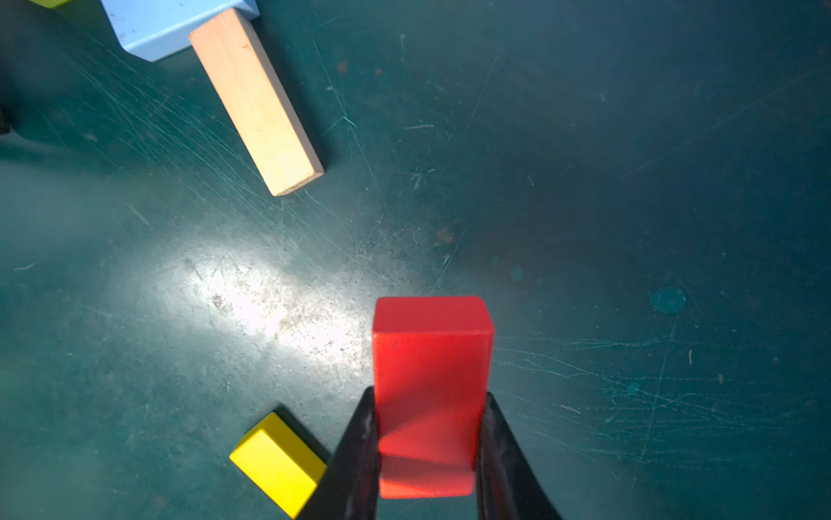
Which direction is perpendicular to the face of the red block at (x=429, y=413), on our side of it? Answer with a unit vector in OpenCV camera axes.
[0.02, 0.37, -0.93]
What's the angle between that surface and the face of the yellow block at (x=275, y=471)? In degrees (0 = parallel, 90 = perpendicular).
10 degrees
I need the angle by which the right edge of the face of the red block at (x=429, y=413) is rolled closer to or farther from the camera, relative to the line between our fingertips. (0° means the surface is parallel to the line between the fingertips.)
Farther by 1 degree
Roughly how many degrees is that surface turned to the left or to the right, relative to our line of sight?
Right by 4 degrees
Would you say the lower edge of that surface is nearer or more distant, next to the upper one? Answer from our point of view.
More distant
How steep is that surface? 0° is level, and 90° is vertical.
10 degrees
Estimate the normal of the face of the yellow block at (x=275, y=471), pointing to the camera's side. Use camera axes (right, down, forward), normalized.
[0.00, 0.20, -0.98]
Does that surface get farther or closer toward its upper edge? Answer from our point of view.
Closer
